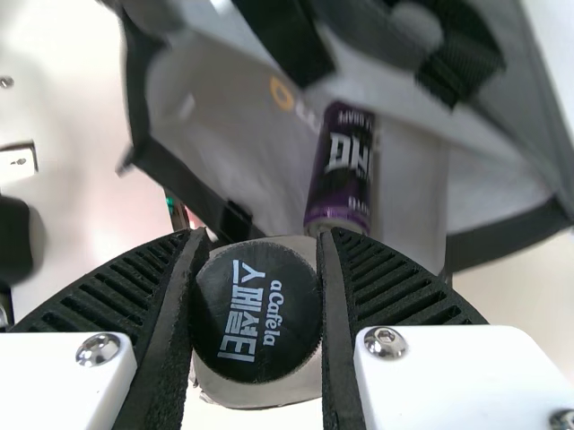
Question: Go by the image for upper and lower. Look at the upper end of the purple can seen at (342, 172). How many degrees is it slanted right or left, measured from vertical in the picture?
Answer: right by 5 degrees

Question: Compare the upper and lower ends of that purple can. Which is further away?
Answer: the upper end

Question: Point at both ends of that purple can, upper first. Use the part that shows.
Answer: (348, 102) and (337, 238)

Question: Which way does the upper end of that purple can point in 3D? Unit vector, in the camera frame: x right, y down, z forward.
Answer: (0.15, -0.83, 0.54)

